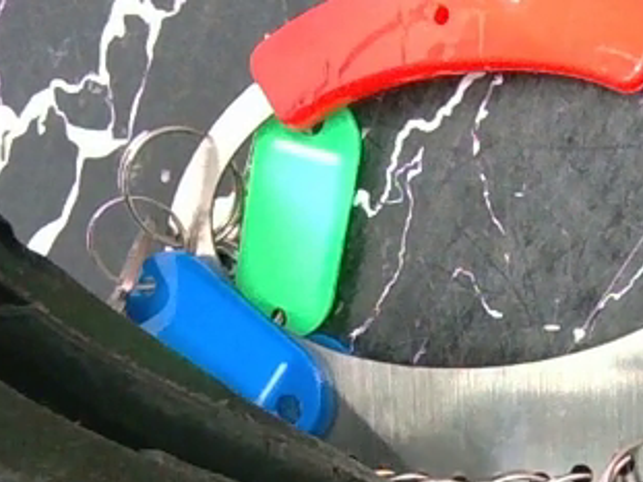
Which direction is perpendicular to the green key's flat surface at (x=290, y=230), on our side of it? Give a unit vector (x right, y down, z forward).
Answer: (-0.54, -0.04, -0.84)
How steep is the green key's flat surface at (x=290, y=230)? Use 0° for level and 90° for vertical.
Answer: 7 deg
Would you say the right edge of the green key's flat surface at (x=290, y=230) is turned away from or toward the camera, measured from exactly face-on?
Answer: Toward the camera
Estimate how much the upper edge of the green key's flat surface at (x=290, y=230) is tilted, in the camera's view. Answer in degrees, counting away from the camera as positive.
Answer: 3
